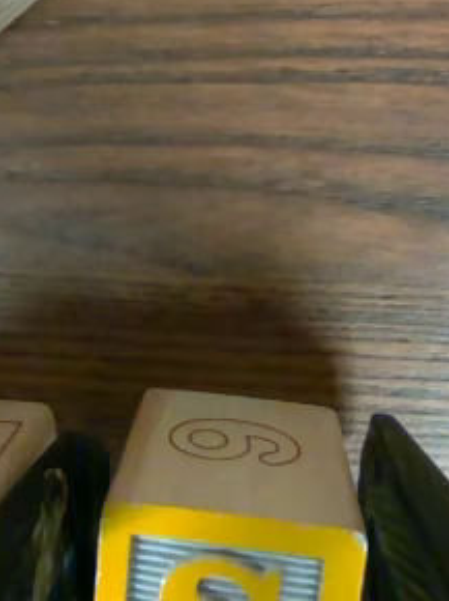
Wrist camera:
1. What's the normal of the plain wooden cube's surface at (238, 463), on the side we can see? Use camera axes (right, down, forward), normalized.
x=0.07, y=-0.94, z=-0.34
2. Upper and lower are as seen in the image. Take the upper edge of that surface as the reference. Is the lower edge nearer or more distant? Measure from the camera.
nearer
